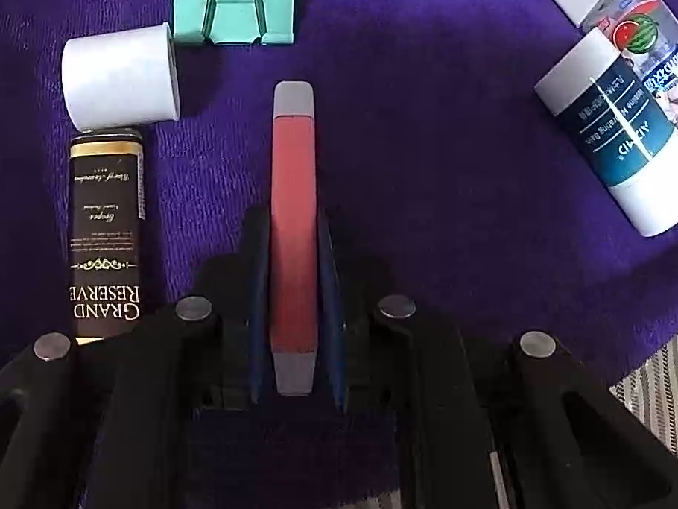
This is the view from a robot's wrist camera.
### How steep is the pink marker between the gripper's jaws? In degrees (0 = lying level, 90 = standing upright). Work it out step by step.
Ends: upper (293, 81); lower (294, 396)
Axis, lower to upper (right, down, forward): x=-0.03, y=-0.99, z=0.12
Up: x=0.18, y=-0.15, z=-0.97
Result: 1 deg.

